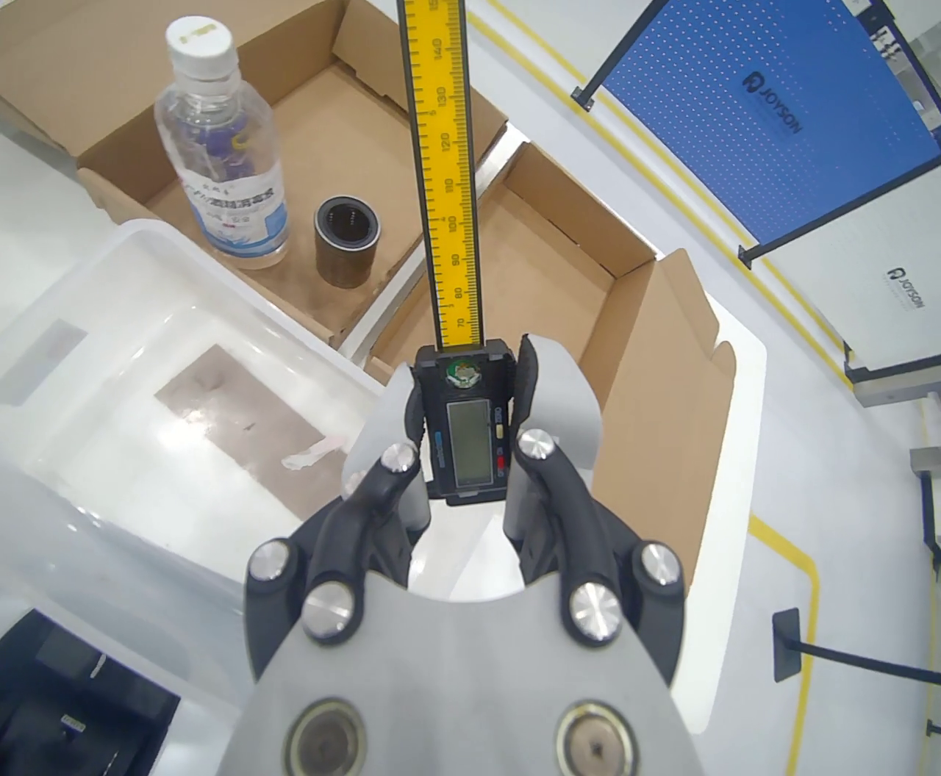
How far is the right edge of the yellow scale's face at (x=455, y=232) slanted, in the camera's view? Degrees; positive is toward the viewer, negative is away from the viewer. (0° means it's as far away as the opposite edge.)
-4
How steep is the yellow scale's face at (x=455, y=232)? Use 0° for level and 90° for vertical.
41 deg.
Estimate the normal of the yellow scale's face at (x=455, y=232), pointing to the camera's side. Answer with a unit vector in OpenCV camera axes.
(0.11, 0.48, -0.87)
